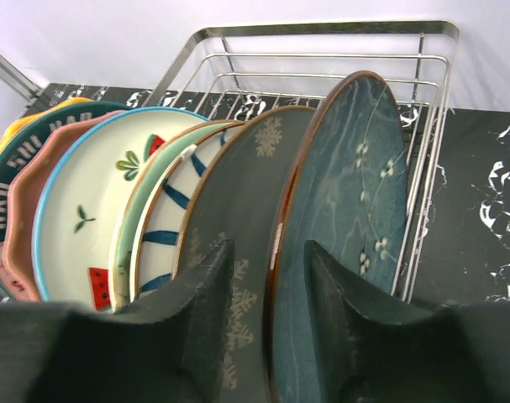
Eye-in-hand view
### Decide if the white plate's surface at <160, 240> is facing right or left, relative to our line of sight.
right

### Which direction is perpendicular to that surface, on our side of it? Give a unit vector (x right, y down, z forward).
(0.83, 0.04, -0.56)

